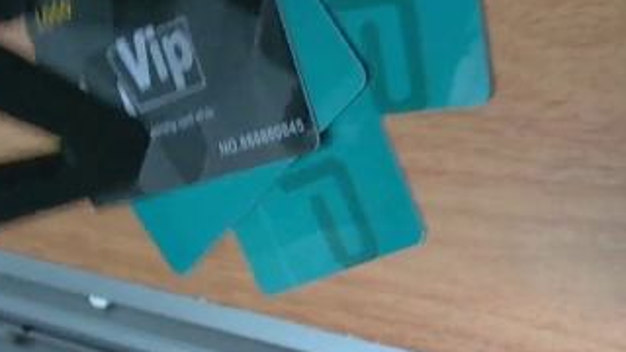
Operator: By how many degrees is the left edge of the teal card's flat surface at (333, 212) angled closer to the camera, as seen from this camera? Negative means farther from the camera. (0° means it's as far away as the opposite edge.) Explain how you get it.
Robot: Normal (right, down, forward): (-0.63, 0.23, -0.74)
Result: -39
